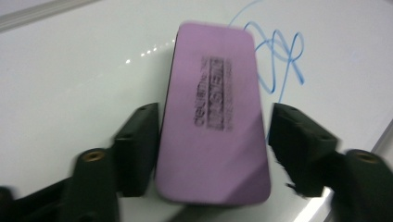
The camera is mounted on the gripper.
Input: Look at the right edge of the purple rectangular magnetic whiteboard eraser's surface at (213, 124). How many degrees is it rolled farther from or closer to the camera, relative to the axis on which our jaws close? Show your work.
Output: Normal (right, down, forward): (0.09, -0.44, -0.90)
Line between the fingertips: (1.00, 0.00, 0.00)
Result: 5° farther.
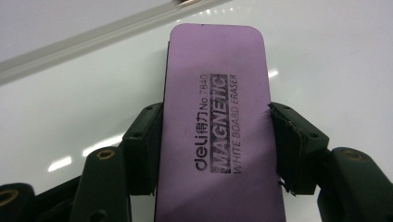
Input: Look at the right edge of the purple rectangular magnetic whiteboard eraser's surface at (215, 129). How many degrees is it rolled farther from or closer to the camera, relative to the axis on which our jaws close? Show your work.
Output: Normal (right, down, forward): (0.05, -0.35, -0.94)
Line between the fingertips: (1.00, 0.00, 0.00)
Result: 3° farther.
